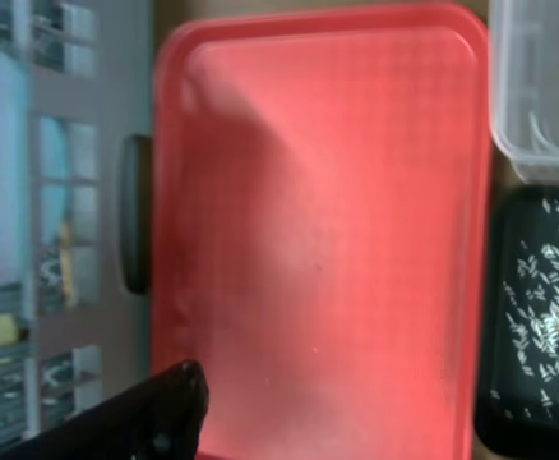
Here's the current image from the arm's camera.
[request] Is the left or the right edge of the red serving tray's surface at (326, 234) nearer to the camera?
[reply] Right
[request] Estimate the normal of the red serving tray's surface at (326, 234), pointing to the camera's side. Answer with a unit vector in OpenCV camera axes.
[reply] [-0.53, 0.04, -0.85]
